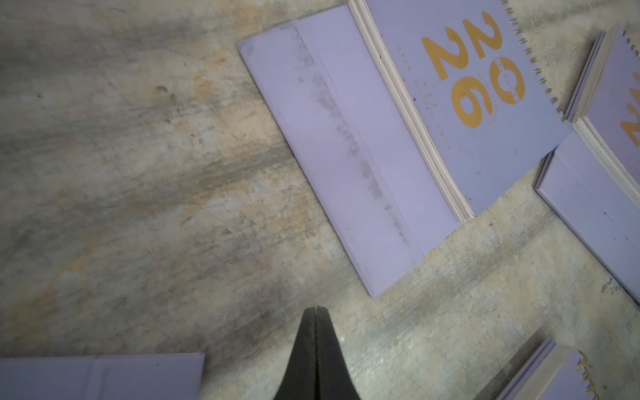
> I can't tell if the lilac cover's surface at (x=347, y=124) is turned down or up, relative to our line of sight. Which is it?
Up.
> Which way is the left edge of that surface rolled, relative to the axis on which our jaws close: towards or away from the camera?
Towards.
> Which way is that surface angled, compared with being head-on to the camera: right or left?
Right.
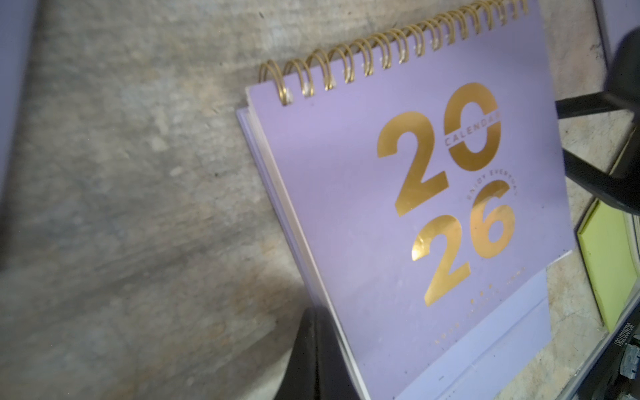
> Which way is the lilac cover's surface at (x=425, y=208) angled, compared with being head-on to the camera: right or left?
Right.
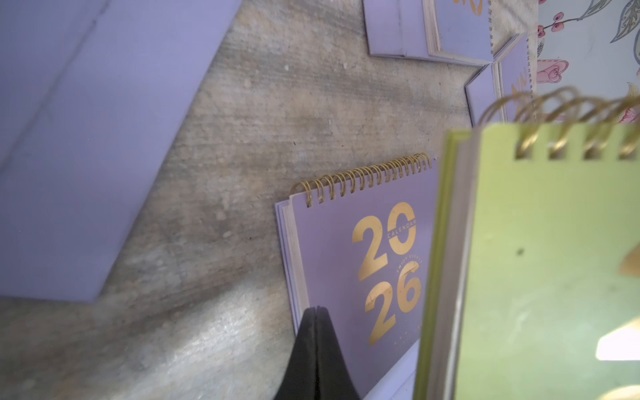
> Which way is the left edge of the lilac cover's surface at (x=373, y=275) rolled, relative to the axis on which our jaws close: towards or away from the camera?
Towards.
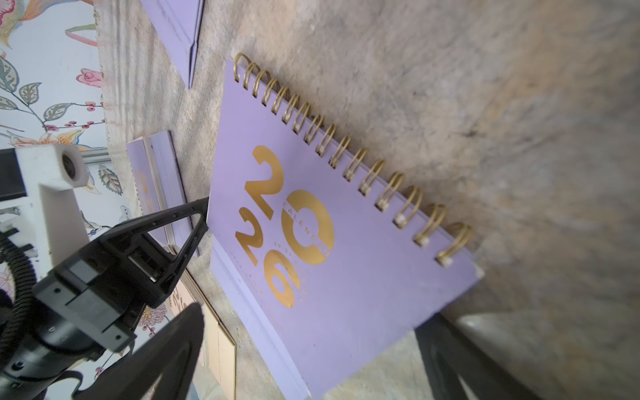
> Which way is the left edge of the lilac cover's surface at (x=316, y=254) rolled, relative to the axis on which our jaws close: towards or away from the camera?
Away.
